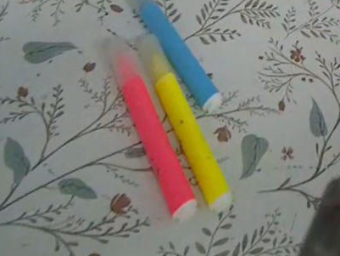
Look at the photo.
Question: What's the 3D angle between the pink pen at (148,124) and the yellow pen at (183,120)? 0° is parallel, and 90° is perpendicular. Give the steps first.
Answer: Ends: lower (186,217); upper (112,35)
Axis, upper to lower (right, down, forward): (0.40, 0.80, -0.44)
Other ends: upper (145,37); lower (222,207)
Other axis, lower to upper: (-0.41, -0.80, 0.44)
Result: 1 degree

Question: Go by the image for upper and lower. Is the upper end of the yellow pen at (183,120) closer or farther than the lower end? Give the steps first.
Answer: Ends: upper (145,37); lower (222,207)
Axis, lower to upper (right, down, forward): (-0.41, -0.80, 0.44)
Result: Farther

